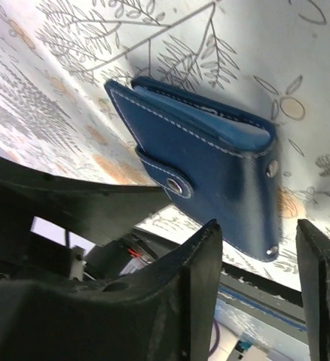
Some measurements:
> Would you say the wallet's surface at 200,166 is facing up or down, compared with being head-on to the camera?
down
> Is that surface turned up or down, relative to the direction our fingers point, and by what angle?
down by 3°
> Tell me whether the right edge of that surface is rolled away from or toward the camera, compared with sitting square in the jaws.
toward
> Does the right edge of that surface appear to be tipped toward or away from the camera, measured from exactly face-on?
toward
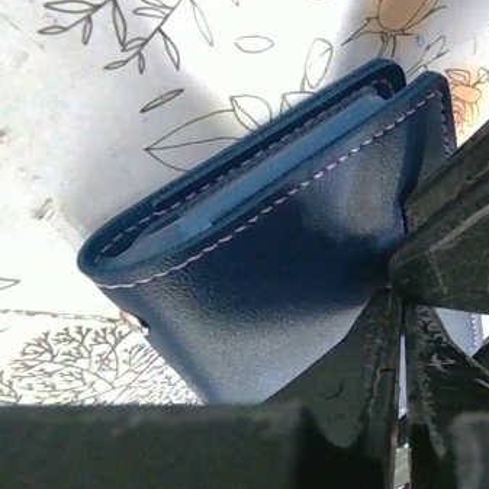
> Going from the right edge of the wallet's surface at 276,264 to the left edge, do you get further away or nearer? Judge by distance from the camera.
nearer
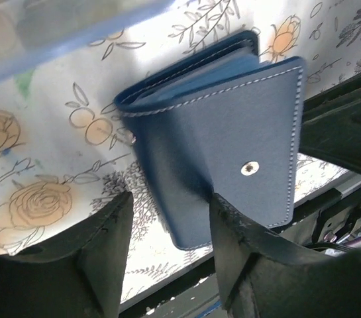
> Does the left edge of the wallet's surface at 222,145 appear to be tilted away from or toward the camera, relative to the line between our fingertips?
toward
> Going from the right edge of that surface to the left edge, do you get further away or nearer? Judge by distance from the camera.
nearer
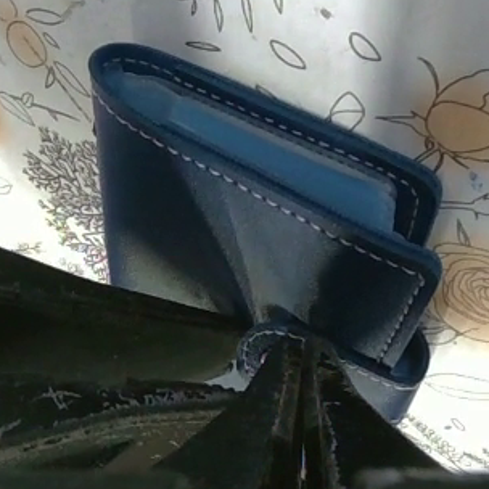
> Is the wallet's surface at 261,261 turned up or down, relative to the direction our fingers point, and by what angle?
up by 4°
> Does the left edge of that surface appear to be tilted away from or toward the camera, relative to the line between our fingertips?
away
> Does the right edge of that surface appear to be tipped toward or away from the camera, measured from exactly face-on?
toward
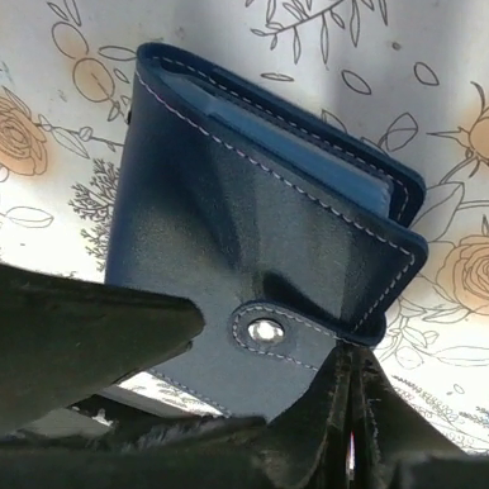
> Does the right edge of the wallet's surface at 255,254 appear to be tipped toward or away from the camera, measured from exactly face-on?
toward
